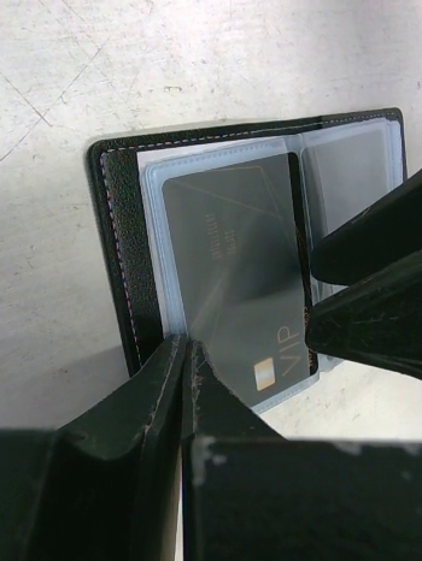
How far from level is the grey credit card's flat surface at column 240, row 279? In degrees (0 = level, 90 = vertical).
3 degrees
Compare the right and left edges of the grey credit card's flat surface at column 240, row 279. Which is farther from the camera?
right
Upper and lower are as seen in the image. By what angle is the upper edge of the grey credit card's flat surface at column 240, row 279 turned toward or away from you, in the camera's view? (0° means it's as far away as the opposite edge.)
toward by 6 degrees
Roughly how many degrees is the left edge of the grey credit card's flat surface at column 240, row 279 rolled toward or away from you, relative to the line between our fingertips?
toward by 37 degrees
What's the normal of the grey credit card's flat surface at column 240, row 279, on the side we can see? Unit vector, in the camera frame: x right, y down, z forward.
x=0.60, y=0.08, z=-0.80
